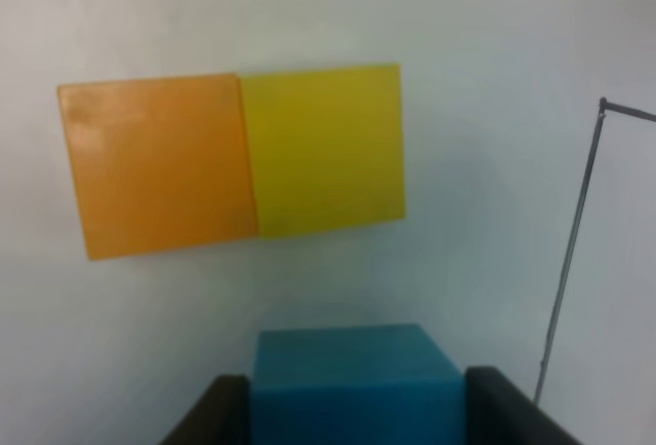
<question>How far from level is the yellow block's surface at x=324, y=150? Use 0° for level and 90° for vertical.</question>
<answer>2 degrees.</answer>
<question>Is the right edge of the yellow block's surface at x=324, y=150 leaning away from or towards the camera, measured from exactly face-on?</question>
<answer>Away from the camera.</answer>
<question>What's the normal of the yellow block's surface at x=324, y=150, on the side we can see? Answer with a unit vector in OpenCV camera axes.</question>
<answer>(0.24, 0.16, -0.96)</answer>
